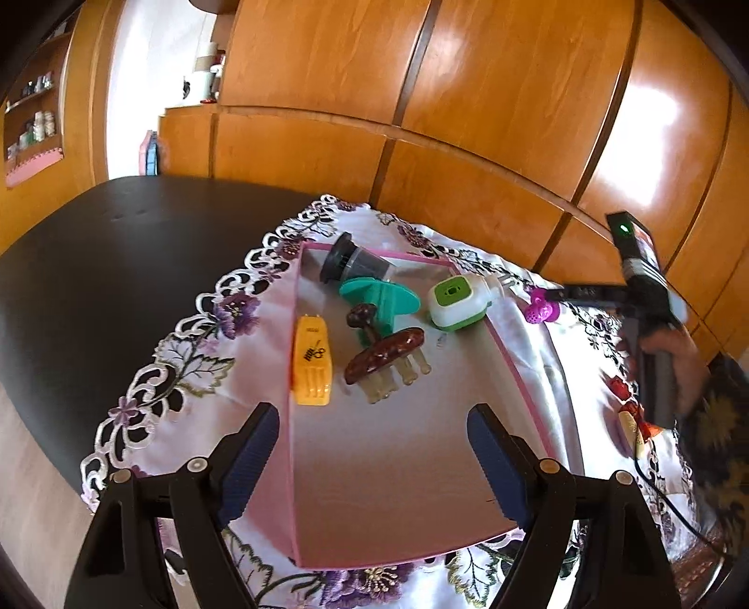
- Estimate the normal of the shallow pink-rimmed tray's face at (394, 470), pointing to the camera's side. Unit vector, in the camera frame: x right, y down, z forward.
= (0.24, -0.75, -0.61)
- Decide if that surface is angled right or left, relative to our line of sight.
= right
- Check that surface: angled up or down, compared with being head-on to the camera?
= up
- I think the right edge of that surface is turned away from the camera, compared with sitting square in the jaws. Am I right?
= yes
